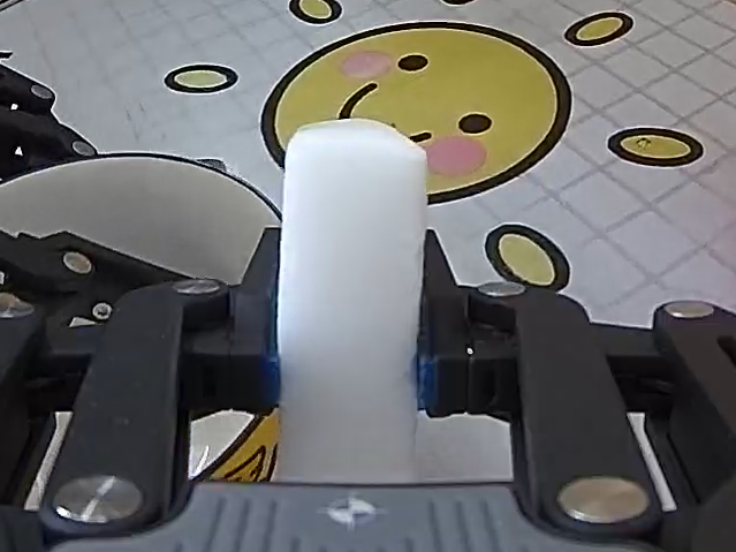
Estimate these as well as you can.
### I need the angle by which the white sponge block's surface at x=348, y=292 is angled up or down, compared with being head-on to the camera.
Down by 7°

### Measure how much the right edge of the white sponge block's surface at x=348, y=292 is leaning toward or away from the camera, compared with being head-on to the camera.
Toward by 2°

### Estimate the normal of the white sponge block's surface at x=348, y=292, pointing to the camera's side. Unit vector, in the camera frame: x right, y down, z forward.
x=-0.02, y=0.10, z=-0.99

